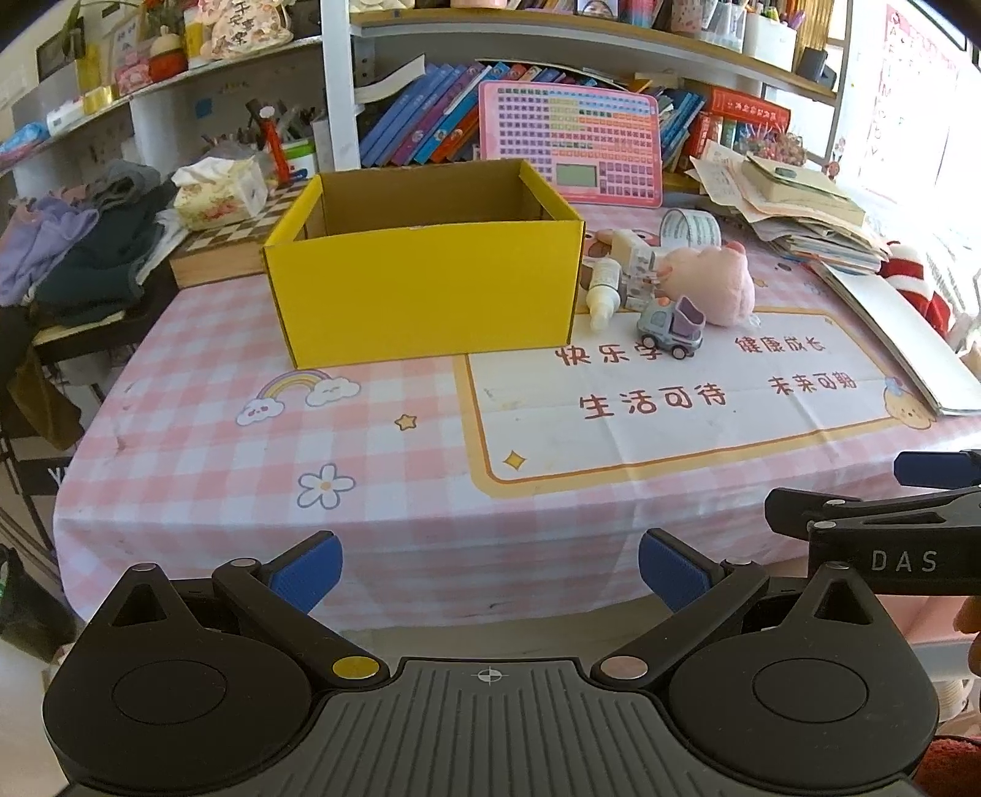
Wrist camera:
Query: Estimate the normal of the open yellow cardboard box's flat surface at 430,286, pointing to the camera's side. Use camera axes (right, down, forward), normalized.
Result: (0.14, 0.69, -0.71)
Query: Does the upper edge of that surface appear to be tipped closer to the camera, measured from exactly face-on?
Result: yes
